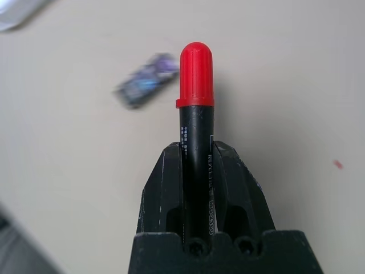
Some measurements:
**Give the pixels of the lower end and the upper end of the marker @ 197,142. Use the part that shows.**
199,244 and 194,42

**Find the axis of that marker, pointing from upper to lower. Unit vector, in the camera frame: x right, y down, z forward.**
[0.02, 1.00, -0.04]

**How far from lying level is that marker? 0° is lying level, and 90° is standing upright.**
1°

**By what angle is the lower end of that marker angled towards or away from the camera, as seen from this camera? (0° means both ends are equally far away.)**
1° towards the camera

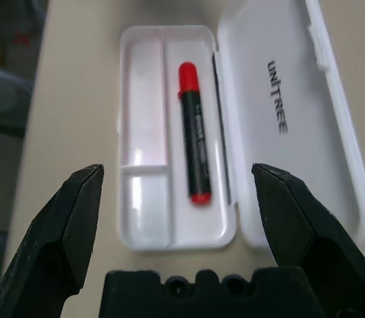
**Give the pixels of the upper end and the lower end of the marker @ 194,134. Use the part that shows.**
186,61 and 201,205

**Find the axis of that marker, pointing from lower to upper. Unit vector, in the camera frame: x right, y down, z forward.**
[-0.08, -0.95, 0.31]

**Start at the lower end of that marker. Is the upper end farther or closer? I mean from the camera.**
farther

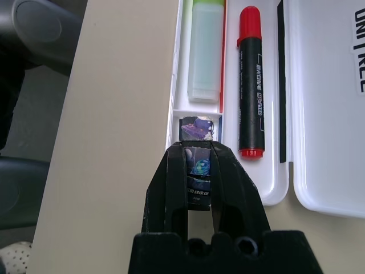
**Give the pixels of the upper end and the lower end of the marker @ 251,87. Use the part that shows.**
249,6 and 252,159

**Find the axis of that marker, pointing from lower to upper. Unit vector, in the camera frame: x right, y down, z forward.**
[0.05, -0.98, 0.21]

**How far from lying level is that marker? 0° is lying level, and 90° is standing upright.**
0°

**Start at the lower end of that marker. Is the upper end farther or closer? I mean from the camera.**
farther

